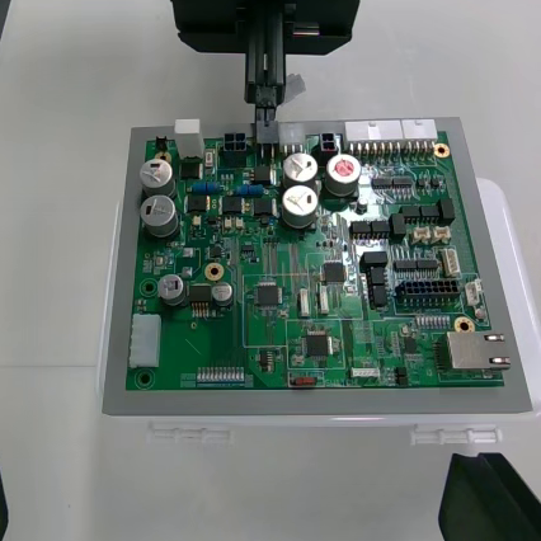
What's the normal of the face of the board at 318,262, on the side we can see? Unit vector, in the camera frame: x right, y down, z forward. x=0.01, y=-0.34, z=-0.94
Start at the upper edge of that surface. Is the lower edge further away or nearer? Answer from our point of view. nearer
